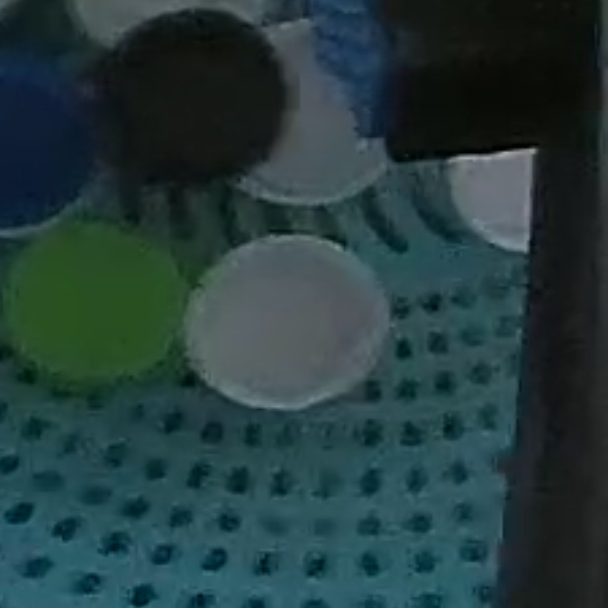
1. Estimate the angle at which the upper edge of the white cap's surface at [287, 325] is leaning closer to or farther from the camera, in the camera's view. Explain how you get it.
Normal (right, down, forward): (-0.03, -0.08, -1.00)
Result: 4° farther
